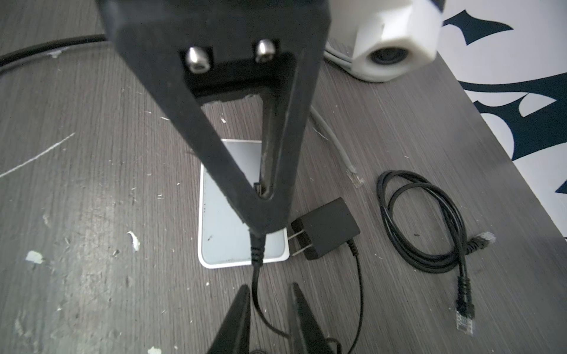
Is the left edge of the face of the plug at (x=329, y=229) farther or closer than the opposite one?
closer
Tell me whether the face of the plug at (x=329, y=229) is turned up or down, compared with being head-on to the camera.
up
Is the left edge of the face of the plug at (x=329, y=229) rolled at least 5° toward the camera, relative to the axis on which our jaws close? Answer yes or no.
yes
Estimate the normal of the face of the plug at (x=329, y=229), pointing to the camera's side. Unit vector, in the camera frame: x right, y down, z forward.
x=0.30, y=-0.41, z=-0.86
